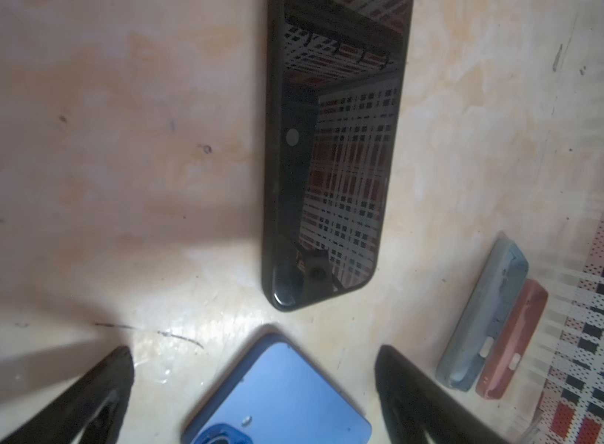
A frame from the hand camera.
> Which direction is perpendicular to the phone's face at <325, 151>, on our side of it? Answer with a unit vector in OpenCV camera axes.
x=0.63, y=0.23, z=-0.75
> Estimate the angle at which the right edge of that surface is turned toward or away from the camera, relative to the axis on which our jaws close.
27° away
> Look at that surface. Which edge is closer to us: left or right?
left
